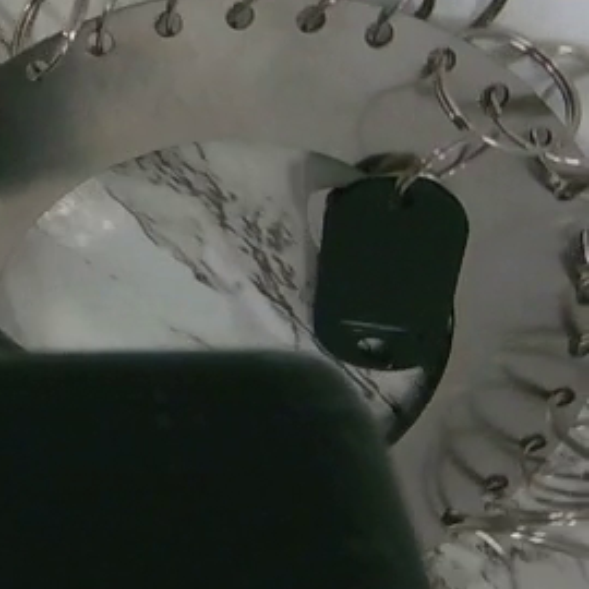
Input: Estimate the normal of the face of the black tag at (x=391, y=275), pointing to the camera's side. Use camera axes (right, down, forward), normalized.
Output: x=0.17, y=0.52, z=-0.83
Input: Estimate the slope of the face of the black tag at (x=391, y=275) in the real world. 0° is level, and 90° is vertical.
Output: 2°
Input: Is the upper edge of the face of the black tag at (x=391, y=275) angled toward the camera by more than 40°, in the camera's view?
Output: no
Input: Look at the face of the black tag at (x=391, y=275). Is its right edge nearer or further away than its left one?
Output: further away
